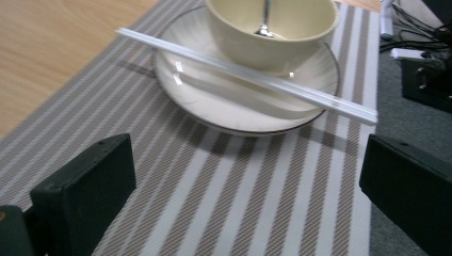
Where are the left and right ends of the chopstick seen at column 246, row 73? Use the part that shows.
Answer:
column 117, row 29 and column 378, row 119
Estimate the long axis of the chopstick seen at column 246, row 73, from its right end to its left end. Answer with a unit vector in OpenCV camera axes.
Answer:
x=-0.91, y=-0.36, z=0.18
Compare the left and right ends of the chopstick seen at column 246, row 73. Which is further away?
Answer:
left
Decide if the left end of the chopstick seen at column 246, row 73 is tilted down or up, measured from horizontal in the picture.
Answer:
up
